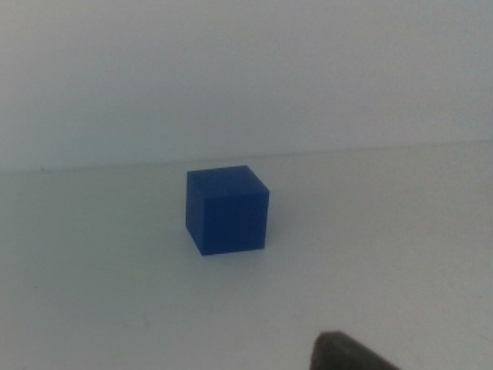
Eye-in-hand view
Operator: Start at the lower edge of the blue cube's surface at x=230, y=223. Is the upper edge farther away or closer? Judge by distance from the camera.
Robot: closer
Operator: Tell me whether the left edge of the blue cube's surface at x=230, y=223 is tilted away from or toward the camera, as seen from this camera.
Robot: toward
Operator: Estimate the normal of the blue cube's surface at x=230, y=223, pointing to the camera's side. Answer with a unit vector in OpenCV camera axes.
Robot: (0.33, 0.48, -0.81)
